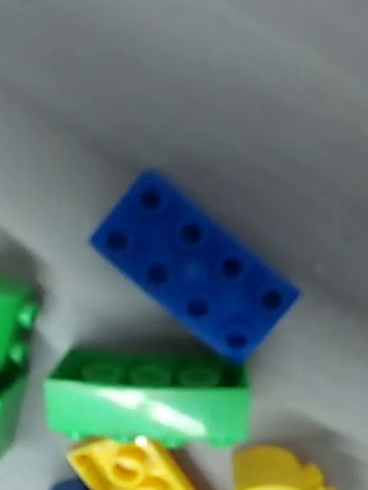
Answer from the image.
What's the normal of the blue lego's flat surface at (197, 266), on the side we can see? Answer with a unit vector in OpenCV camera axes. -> [-0.04, 0.09, -1.00]
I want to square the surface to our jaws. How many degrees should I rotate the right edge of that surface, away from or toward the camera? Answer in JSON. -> {"turn": "away", "degrees": 3}
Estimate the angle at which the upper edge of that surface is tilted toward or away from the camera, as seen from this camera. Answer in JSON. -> {"direction": "toward", "degrees": 7}
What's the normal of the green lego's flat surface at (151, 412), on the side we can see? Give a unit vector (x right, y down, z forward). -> [-0.05, 0.14, -0.99]
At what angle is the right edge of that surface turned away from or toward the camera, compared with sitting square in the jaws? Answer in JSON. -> {"direction": "toward", "degrees": 3}
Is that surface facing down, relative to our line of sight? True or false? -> true
